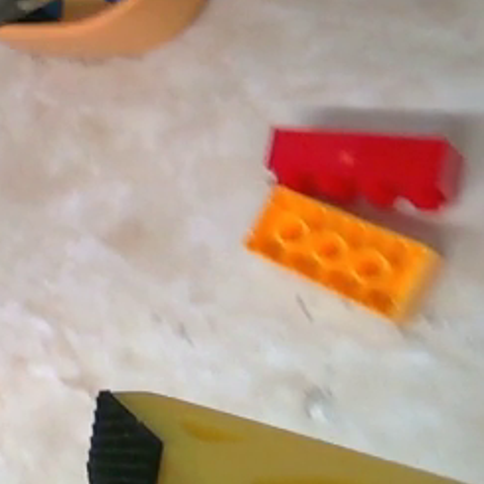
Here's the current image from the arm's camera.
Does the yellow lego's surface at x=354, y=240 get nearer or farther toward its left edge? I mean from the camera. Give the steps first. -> Normal (right, down, forward): x=-0.42, y=-0.06, z=-0.91
Result: Farther.
